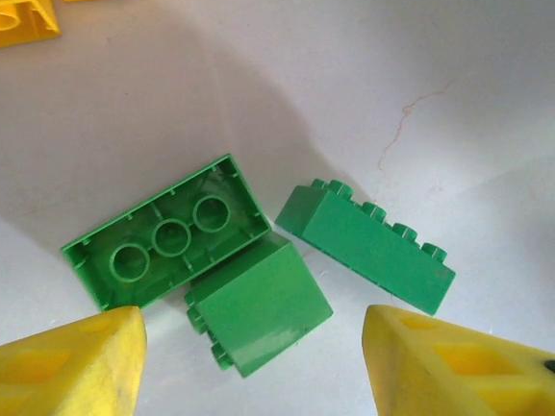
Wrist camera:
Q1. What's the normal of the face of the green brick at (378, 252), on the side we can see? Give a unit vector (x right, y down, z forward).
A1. [0.30, 0.13, -0.95]

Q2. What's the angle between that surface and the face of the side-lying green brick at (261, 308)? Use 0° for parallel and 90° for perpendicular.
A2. 1°

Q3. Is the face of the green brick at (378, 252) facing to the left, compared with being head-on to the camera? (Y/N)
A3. N

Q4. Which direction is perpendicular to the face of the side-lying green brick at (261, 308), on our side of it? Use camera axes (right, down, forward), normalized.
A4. [0.30, 0.11, -0.95]

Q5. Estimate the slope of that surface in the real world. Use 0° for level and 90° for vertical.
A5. 1°

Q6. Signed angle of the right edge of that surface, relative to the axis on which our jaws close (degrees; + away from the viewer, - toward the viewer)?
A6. 14

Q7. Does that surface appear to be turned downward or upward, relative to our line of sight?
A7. down

